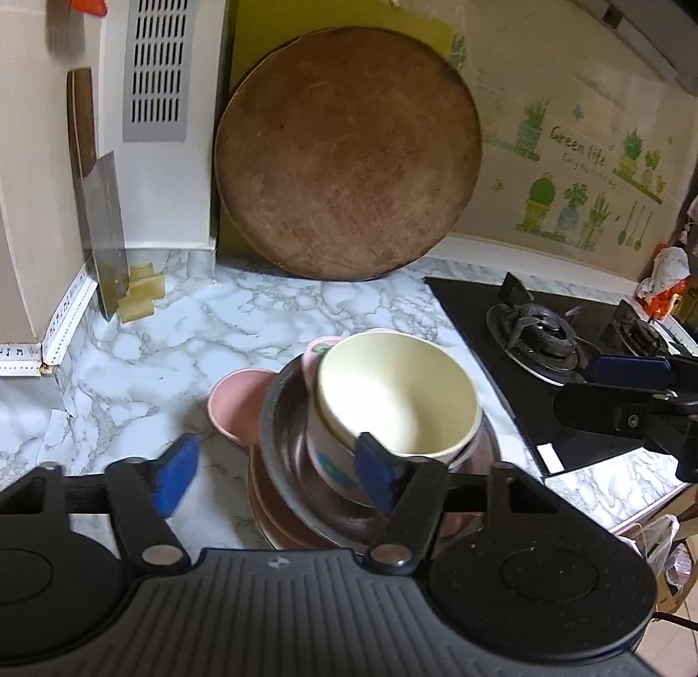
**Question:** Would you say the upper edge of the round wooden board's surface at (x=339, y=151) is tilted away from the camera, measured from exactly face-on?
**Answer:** No

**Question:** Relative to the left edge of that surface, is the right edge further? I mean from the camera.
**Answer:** Yes

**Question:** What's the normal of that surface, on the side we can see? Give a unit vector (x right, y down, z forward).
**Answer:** (0.28, 0.67, -0.69)

